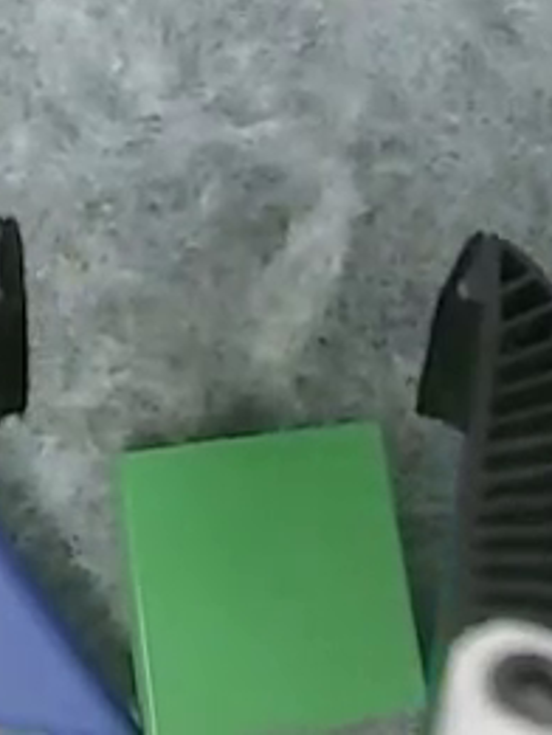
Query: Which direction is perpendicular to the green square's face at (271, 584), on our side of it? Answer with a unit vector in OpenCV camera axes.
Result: x=0.14, y=0.01, z=-0.99
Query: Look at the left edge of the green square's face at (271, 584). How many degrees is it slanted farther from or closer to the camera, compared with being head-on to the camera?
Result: closer by 8°
